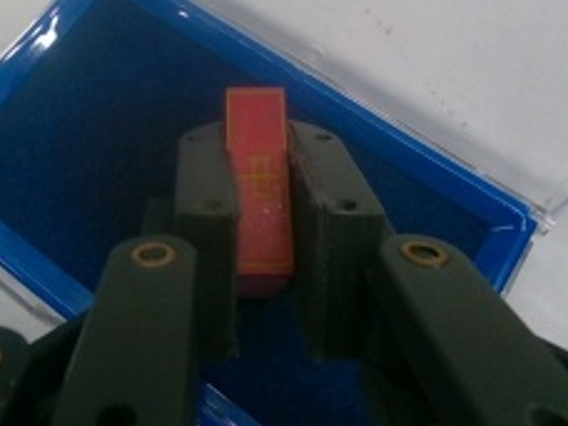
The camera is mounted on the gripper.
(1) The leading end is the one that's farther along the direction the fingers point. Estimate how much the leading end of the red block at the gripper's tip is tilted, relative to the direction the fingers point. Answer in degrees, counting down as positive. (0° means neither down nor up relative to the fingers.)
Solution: -47
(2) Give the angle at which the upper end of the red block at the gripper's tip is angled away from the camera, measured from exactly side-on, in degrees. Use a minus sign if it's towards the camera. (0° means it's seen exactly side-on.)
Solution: 20
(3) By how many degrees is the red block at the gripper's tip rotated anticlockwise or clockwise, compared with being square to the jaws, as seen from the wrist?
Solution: anticlockwise by 2°
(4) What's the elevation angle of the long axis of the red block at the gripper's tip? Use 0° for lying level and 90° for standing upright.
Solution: 5°
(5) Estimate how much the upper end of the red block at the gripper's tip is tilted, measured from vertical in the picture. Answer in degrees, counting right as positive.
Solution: -4
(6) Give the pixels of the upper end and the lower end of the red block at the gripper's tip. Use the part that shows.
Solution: 255,86 and 270,297
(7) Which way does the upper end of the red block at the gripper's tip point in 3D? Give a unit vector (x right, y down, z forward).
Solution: (-0.07, -0.96, 0.29)
